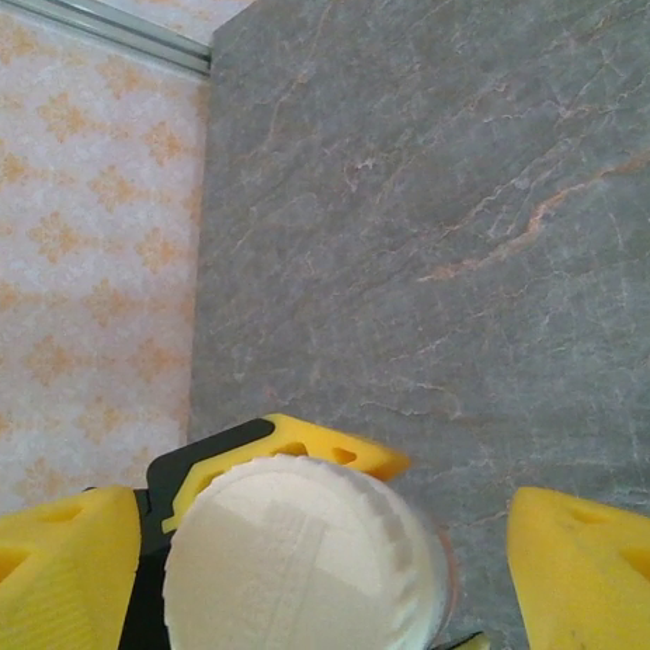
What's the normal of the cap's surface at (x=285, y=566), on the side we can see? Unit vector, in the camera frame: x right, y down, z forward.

[-0.30, -0.31, -0.90]

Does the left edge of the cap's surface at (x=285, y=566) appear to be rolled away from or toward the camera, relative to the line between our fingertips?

Away from the camera.

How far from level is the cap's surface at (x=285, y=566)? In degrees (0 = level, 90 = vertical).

35°.

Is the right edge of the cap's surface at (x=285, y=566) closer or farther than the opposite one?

Closer.

